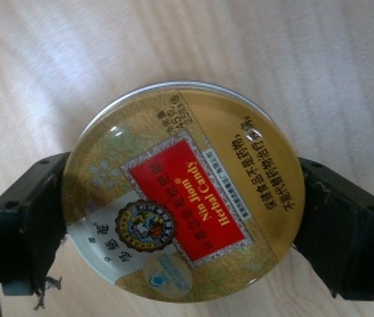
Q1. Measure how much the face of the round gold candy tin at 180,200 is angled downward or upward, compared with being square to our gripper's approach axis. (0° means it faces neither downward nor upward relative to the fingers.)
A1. 0°

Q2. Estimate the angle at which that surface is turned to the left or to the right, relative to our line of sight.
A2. right by 4°

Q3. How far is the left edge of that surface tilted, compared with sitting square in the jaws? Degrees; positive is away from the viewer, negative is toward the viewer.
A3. 3

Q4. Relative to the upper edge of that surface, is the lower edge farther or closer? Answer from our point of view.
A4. farther

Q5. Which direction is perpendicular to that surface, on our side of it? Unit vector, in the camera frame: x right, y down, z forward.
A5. (0.09, 0.30, -0.95)

